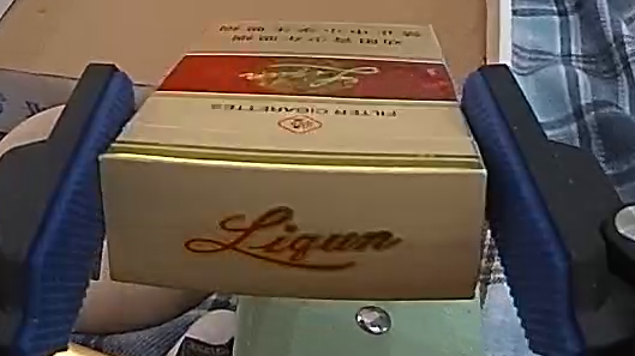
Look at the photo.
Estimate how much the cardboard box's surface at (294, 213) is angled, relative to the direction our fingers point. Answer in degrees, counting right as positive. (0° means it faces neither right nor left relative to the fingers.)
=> -4
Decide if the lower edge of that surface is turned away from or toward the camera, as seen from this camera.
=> away
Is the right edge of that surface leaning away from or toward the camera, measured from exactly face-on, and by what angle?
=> 5° toward
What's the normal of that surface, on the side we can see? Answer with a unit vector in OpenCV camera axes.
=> x=-0.05, y=0.42, z=-0.91
